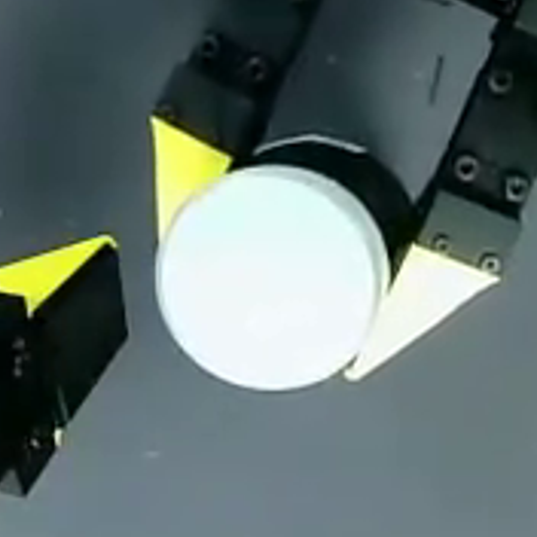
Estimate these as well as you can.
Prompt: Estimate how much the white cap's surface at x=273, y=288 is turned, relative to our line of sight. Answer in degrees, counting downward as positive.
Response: 9

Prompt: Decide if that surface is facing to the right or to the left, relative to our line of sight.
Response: left

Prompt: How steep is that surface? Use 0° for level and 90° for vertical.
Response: 3°

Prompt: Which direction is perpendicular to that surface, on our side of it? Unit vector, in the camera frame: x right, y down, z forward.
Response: (-0.15, 0.12, -0.98)

